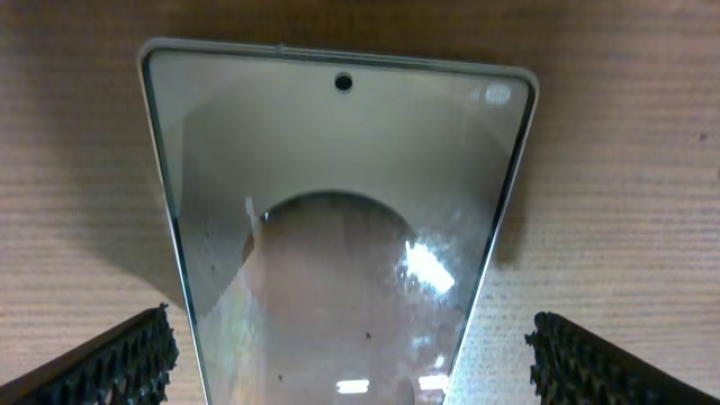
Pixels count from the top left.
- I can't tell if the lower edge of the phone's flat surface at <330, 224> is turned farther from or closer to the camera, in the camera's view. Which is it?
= Farther
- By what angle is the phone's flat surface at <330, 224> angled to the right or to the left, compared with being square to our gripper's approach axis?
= 2° right
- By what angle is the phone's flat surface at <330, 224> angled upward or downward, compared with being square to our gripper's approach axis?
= 2° down
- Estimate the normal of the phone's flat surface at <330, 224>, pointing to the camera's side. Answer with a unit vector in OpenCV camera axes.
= x=0.03, y=0.48, z=-0.88
